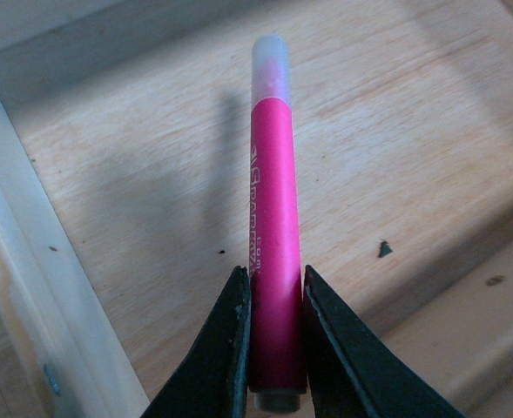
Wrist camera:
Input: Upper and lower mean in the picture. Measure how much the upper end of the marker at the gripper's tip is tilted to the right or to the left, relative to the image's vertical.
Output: 1° left.
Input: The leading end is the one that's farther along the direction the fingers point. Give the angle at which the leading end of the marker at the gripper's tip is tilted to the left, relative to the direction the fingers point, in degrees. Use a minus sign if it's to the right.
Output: -2
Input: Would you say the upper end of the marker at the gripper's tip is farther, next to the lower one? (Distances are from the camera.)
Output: Yes.
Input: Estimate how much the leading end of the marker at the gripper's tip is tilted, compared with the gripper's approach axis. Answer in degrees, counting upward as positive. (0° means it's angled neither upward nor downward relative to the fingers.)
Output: 30
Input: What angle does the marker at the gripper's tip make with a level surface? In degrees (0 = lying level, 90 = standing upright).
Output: 15°.
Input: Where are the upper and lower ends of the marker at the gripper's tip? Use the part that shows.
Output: (269,34) and (277,412)
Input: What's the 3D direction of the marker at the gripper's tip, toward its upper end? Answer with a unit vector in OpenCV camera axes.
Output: x=0.01, y=-0.86, z=0.51
